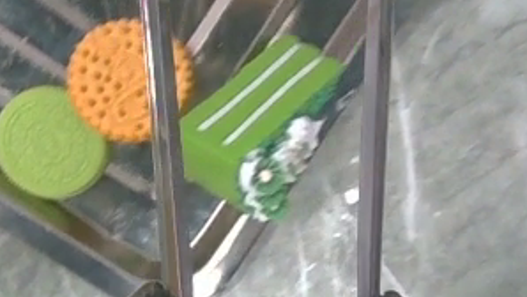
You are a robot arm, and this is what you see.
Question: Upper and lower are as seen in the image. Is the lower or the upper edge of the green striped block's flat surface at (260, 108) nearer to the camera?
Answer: lower

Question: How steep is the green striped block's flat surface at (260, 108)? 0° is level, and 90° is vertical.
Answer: 44°

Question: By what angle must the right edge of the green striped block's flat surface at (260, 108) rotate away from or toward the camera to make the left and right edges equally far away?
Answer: turn it 6° toward the camera

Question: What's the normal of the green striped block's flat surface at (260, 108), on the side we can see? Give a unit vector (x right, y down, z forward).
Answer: (0.08, -0.64, -0.76)

